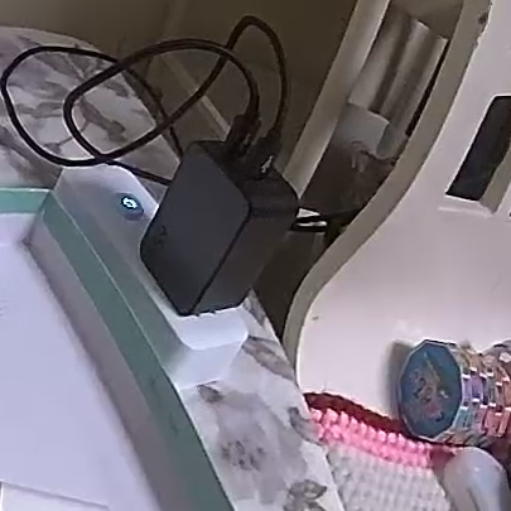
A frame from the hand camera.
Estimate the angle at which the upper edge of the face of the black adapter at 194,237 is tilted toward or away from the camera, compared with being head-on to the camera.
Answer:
toward by 8°
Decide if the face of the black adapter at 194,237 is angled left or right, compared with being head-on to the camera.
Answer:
left
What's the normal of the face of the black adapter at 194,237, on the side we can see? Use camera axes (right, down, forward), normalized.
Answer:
x=-0.60, y=0.11, z=-0.80
